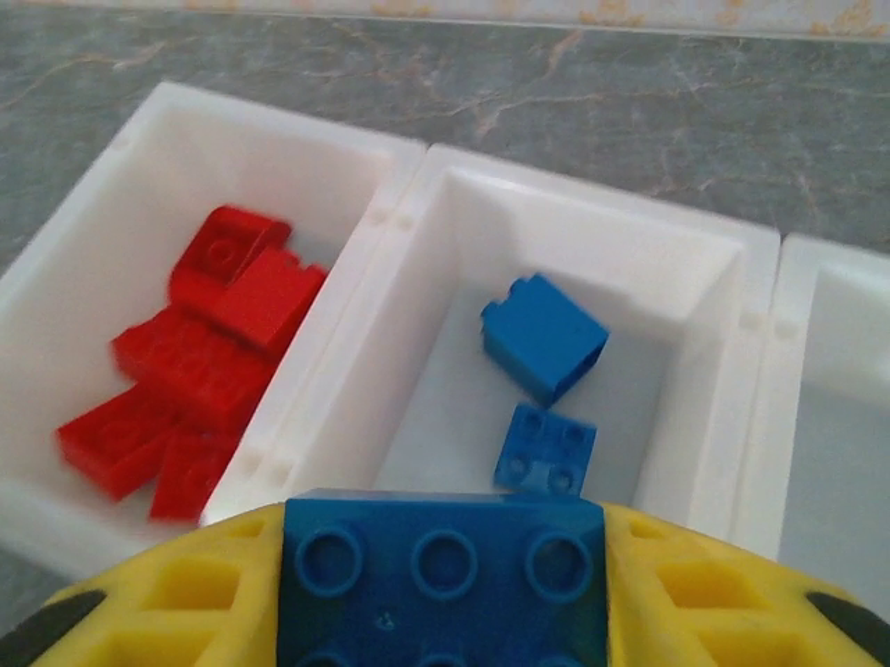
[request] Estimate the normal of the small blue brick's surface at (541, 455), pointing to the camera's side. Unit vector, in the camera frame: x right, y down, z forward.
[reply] x=-0.16, y=-0.45, z=-0.88
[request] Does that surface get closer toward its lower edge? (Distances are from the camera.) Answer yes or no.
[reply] yes
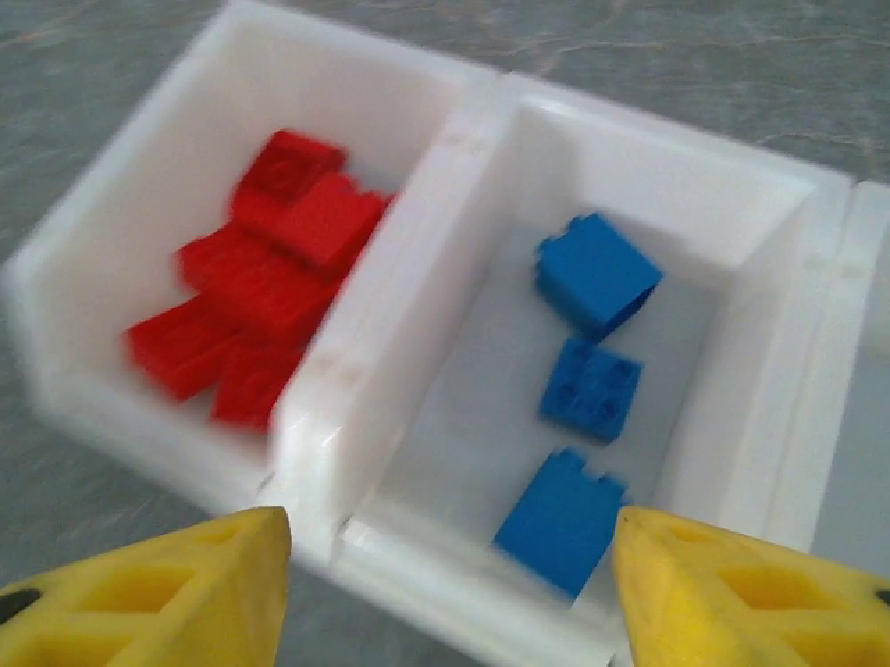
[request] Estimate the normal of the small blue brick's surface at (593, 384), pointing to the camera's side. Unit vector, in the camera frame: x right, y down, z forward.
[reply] x=-0.14, y=-0.35, z=-0.93
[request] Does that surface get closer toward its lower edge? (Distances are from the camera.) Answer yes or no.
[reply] yes
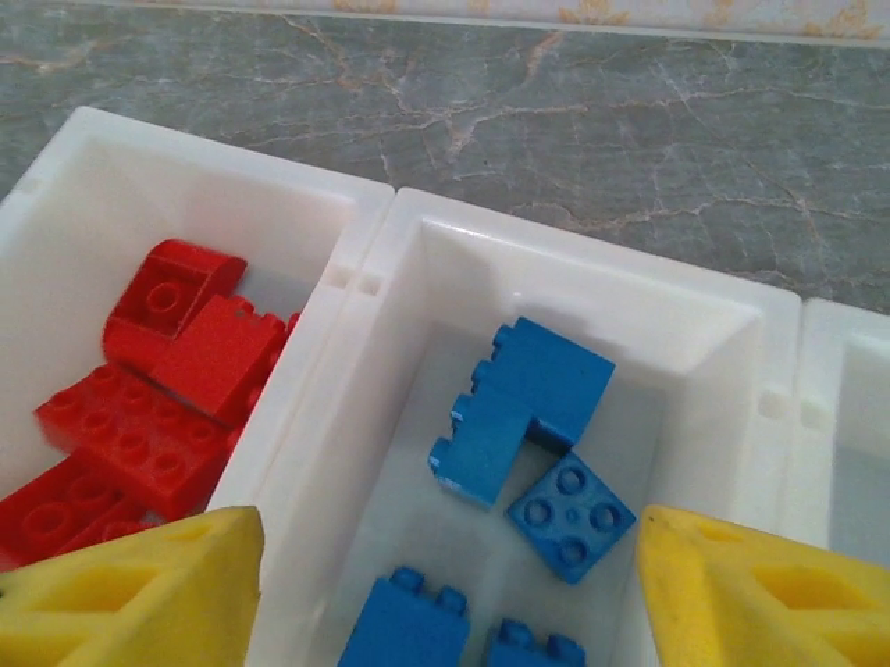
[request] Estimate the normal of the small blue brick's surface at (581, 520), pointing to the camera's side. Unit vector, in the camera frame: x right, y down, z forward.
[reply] x=-0.02, y=-0.40, z=-0.91
